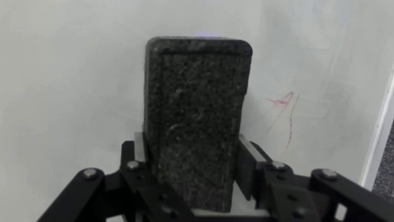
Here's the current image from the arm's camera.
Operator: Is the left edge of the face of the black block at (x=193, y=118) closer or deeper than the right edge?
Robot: closer
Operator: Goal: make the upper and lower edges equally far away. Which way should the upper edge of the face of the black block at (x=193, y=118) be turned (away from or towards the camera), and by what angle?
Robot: turn it away from the camera by 17°
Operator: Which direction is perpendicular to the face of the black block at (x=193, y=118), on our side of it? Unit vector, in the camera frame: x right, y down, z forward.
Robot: [0.28, 0.26, -0.93]
